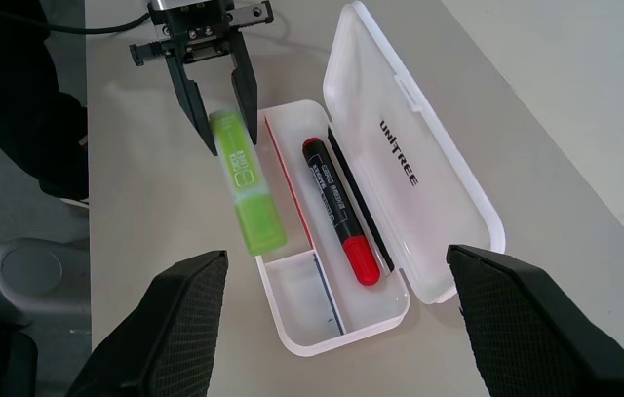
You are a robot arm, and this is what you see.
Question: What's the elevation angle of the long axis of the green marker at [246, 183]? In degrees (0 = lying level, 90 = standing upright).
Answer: 4 degrees

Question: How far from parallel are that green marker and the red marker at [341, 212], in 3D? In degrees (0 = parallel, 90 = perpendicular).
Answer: 2 degrees

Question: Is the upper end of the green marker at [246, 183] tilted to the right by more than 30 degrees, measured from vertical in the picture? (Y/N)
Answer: N

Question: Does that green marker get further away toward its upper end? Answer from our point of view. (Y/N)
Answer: Y

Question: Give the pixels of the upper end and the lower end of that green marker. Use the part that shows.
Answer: [224, 110] and [267, 252]

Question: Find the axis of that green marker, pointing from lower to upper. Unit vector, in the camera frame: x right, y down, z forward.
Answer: [-0.32, -0.84, 0.44]

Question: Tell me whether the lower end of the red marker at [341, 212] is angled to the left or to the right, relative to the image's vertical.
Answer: right

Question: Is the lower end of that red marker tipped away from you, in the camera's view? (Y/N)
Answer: N

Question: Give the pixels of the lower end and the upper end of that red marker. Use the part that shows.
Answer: [372, 285] and [310, 139]

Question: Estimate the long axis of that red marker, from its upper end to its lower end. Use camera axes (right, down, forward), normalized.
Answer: [0.32, 0.82, -0.47]

